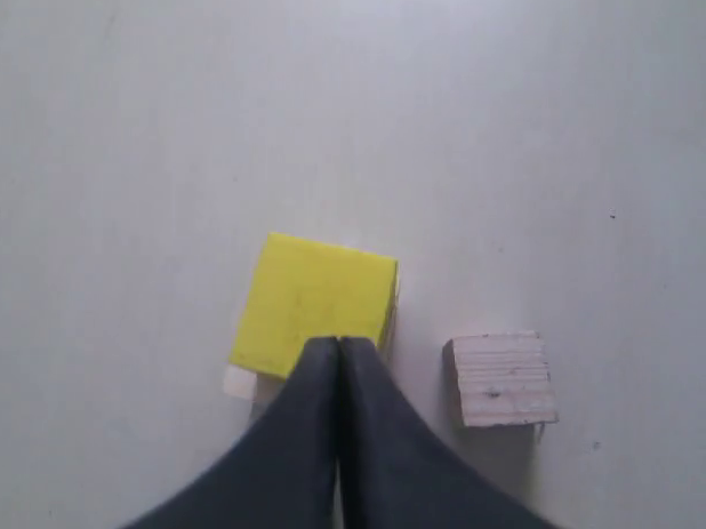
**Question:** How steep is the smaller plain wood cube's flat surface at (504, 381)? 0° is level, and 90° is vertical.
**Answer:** 1°

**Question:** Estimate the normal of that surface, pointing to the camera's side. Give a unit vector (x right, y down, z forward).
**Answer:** x=-0.03, y=-0.26, z=-0.97

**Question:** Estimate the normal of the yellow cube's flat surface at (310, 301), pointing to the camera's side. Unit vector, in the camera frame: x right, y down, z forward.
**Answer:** x=-0.06, y=-0.25, z=-0.97

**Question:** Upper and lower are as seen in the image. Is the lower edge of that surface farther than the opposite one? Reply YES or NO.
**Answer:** NO

